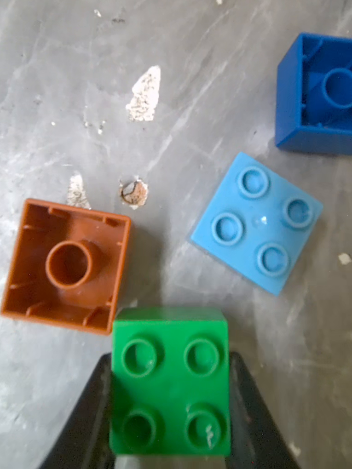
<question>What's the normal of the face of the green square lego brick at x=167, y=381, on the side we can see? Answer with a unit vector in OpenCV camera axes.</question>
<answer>[0.01, 0.00, -1.00]</answer>
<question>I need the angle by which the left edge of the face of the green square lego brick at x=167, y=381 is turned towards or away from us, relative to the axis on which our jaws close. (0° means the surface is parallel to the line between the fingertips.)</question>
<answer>1° away from us</answer>
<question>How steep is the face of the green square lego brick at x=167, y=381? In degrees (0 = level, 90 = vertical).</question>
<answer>5°</answer>
